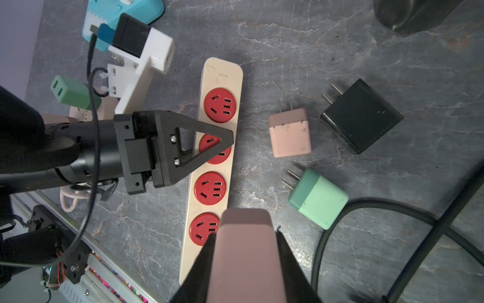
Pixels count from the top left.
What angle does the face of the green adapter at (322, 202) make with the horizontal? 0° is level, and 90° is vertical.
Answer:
3°
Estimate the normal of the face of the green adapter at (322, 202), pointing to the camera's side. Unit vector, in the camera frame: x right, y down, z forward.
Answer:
x=-0.30, y=0.03, z=-0.95
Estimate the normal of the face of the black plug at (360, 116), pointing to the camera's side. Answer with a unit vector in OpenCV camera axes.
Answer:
x=-0.34, y=-0.02, z=-0.94
